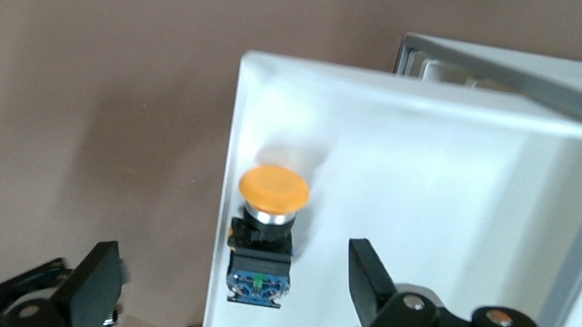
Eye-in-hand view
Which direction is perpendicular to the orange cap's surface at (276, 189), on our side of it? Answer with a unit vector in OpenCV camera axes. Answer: [0.16, -0.63, -0.76]
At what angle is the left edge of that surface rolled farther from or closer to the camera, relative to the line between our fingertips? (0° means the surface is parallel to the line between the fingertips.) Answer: closer to the camera by 6°
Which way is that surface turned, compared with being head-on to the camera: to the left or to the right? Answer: to the right
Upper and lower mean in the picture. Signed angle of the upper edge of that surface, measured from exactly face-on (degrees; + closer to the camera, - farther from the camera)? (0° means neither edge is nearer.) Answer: -36
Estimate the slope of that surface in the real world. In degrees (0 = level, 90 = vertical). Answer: 67°
